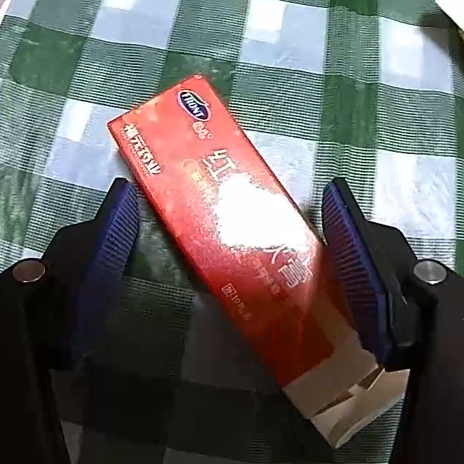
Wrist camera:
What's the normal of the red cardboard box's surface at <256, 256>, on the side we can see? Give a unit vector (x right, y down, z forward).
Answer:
x=-0.03, y=-0.09, z=-1.00
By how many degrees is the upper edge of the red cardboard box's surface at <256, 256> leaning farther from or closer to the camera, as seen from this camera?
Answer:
farther from the camera by 2 deg
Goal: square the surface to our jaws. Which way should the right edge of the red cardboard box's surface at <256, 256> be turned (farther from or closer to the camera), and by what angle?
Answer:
turn it farther from the camera by 3 deg
